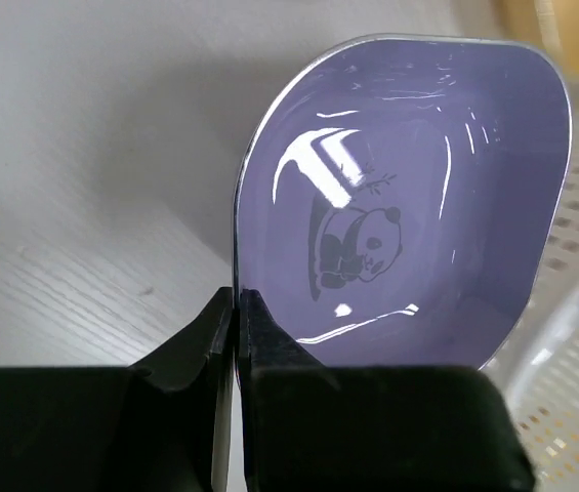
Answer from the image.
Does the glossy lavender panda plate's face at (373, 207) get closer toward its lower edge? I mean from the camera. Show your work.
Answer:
Normal (right, down, forward): x=0.36, y=0.42, z=-0.84
Result: no
